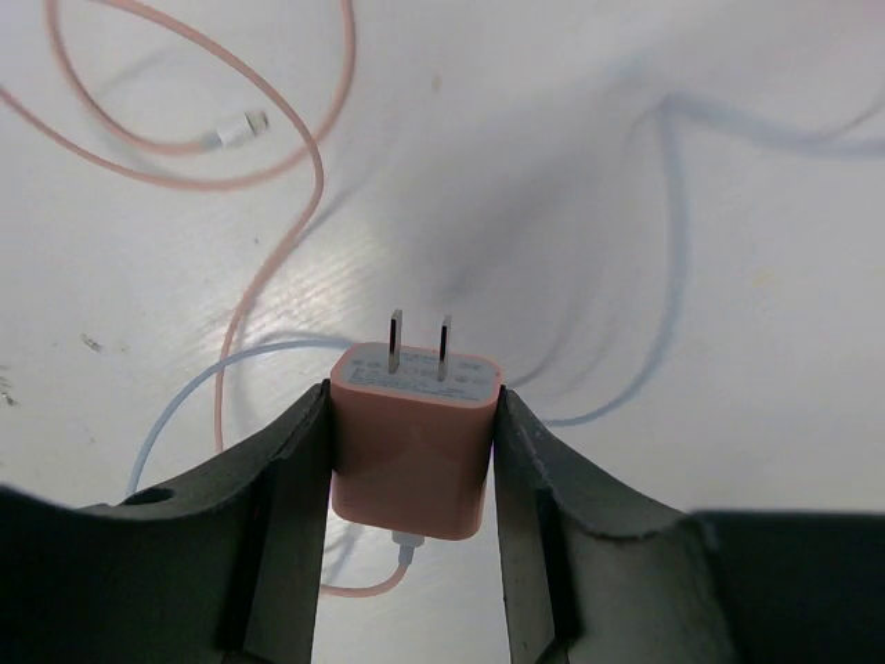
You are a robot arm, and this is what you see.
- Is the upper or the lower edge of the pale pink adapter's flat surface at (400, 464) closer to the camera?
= upper
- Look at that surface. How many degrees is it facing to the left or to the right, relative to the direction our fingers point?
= left by 7 degrees
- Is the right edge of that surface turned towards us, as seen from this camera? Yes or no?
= yes
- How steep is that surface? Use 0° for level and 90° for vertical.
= 17 degrees
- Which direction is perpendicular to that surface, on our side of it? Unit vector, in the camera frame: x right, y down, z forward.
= [-0.11, 0.38, -0.92]
